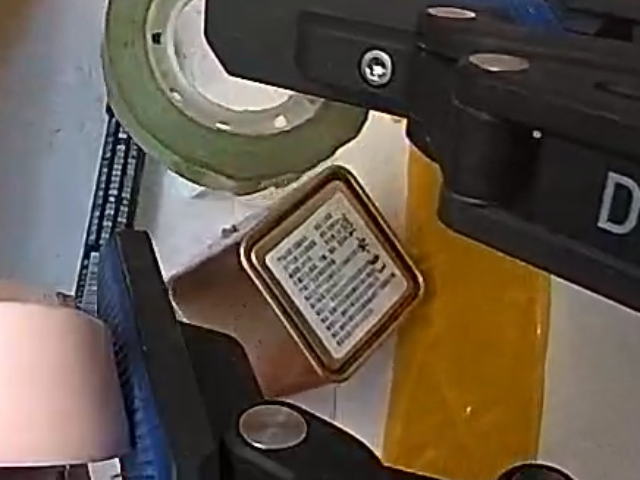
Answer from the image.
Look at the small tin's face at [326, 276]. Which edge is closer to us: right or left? left
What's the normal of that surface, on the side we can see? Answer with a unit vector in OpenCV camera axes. x=0.55, y=-0.28, z=-0.78
